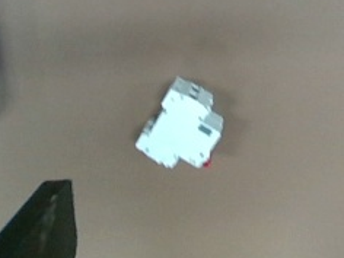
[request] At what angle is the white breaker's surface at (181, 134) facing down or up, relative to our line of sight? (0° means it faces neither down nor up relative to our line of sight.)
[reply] 24° down.
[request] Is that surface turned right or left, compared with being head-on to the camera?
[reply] Left.
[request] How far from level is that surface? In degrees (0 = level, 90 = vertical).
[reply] 3°.
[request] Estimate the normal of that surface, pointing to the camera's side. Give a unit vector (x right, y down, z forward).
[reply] (-0.18, 0.39, -0.90)
